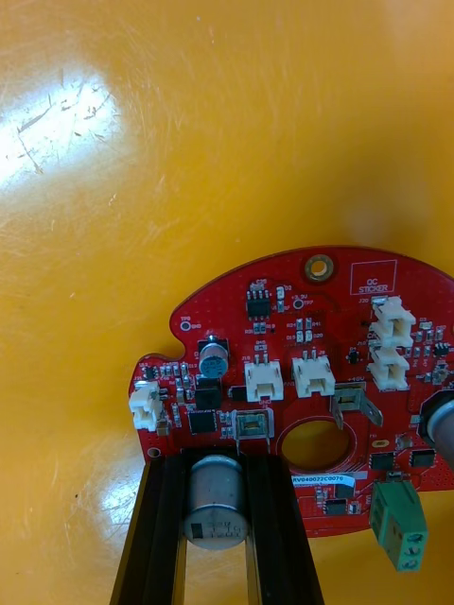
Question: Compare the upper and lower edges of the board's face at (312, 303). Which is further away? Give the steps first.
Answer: Normal (right, down, forward): x=0.05, y=0.31, z=-0.95
Result: the lower edge

